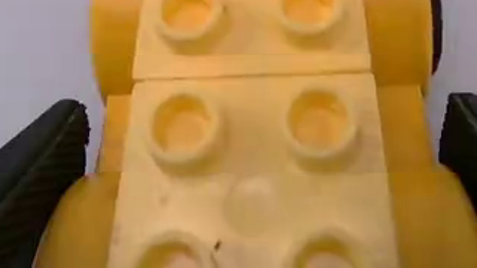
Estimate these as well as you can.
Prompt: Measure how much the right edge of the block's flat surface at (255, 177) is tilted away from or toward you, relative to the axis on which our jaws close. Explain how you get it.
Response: Normal (right, down, forward): (-0.09, -0.30, -0.95)
Line between the fingertips: (1.00, 0.00, -0.06)
Result: Toward by 2 degrees

